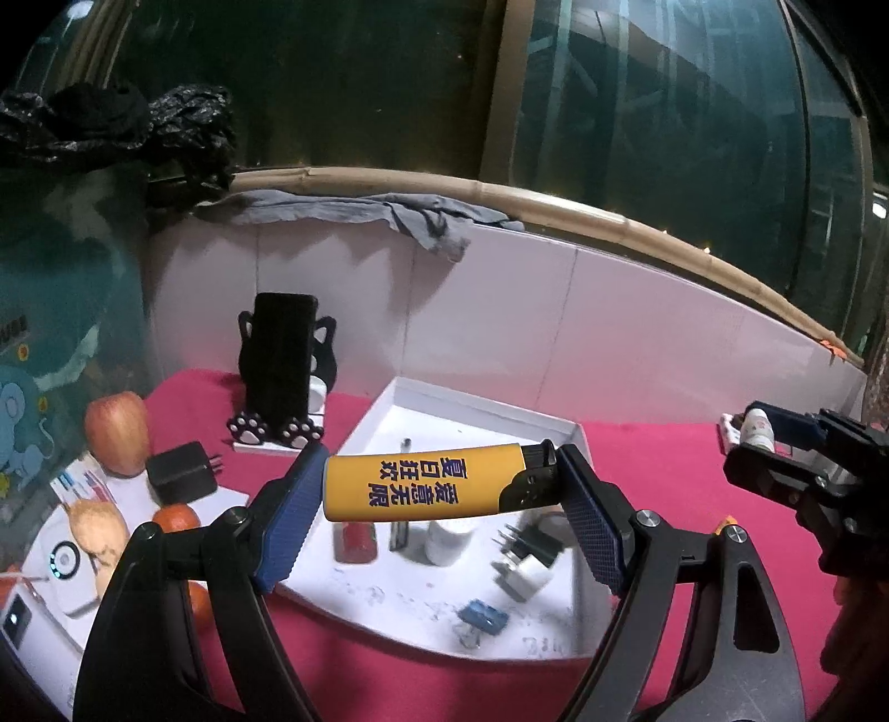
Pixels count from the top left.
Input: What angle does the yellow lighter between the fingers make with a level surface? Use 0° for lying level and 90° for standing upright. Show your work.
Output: Ends: left (323,491); right (557,469)
Axis, right to left (right, down, forward): [-0.99, 0.08, -0.08]
Up: [0.17, -0.87, -0.46]
Result: 12 degrees
